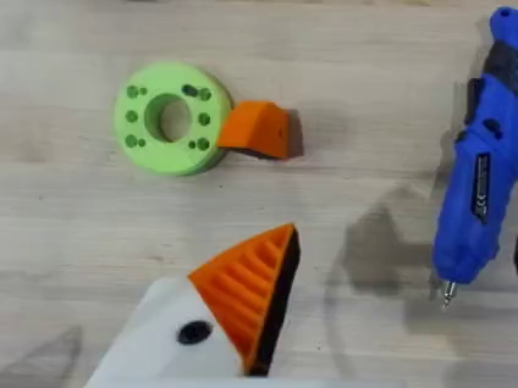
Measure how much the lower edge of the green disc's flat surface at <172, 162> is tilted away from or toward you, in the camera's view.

Toward me by 4 degrees

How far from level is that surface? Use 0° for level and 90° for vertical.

0 degrees

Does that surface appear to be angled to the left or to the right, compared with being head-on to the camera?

To the left

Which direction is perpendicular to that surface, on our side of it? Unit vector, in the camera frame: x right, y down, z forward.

[-0.34, 0.00, -0.94]

